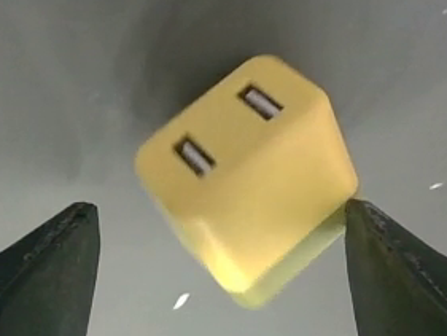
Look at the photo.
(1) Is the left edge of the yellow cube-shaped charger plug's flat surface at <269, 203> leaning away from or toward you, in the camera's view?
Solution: Toward
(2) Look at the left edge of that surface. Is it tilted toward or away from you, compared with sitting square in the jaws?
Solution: Toward
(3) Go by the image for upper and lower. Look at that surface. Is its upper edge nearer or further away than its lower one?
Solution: Nearer
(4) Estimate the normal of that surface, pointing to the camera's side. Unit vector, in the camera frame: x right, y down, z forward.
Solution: x=0.47, y=0.43, z=-0.77
